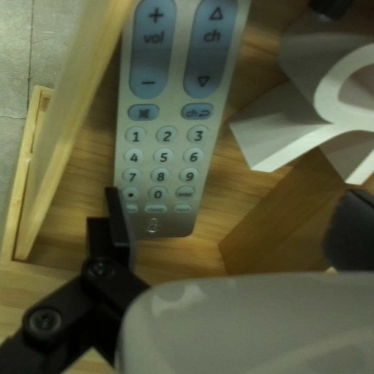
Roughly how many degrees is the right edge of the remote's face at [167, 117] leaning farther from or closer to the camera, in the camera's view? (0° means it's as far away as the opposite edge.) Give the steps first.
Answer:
Normal (right, down, forward): x=0.20, y=0.64, z=-0.74
Result: Farther by 11 degrees.
